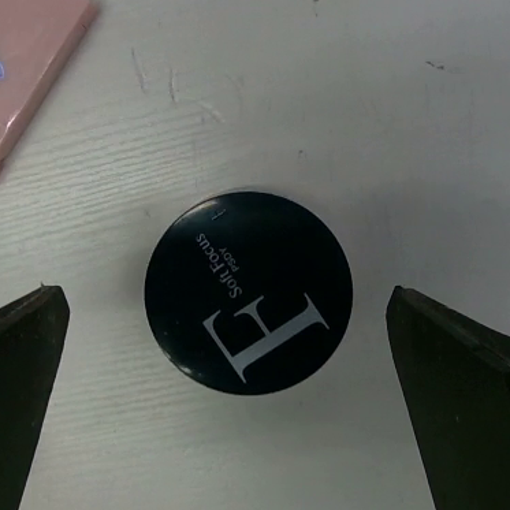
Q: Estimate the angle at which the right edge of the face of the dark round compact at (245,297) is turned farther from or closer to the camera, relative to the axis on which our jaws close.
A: 1° closer
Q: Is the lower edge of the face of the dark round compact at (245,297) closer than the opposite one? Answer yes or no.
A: no
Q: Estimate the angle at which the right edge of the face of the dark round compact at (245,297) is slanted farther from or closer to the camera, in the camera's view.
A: 0°
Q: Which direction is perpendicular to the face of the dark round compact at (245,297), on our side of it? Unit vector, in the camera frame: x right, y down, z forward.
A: (0.02, 0.17, -0.99)
